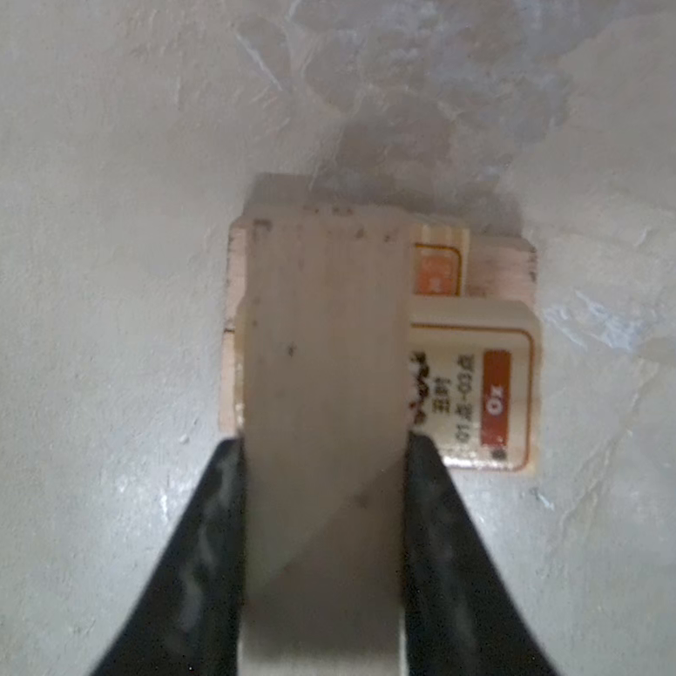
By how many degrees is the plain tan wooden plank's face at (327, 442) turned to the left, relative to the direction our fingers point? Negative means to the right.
2
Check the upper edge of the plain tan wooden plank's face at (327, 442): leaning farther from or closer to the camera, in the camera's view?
closer
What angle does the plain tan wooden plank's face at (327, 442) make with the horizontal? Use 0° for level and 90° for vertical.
8 deg
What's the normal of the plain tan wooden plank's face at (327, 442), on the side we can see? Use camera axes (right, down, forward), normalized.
[0.01, 0.23, -0.97]
